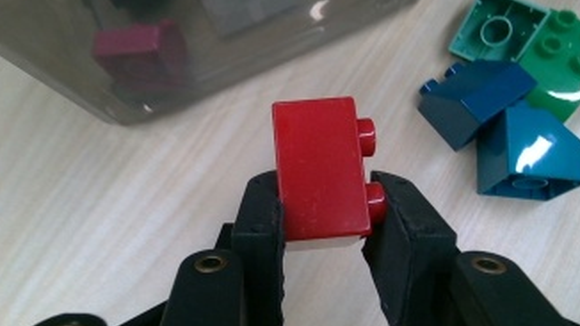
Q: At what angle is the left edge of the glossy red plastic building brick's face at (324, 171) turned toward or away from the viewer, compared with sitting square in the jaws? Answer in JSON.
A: {"direction": "away", "degrees": 2}
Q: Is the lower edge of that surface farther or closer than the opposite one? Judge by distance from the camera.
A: closer
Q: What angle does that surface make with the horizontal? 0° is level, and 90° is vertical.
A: 4 deg
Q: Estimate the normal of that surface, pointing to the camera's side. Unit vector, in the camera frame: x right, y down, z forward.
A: [-0.05, -0.29, -0.96]
